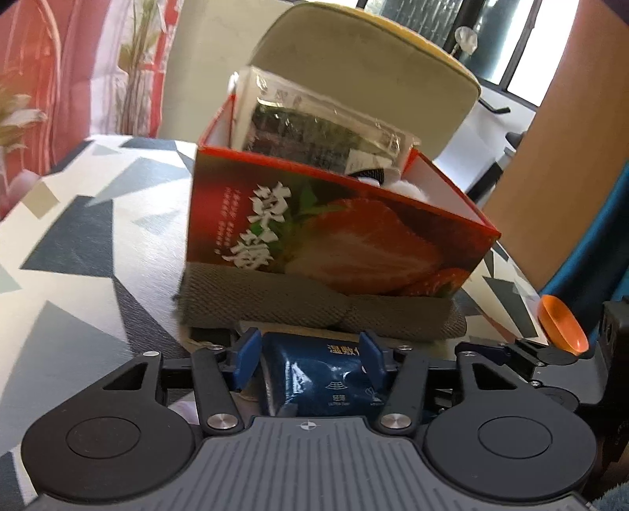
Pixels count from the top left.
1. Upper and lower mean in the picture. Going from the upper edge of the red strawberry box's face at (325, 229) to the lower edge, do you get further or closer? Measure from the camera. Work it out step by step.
Normal (right, down, forward): (0.13, 0.65, -0.75)
Result: further
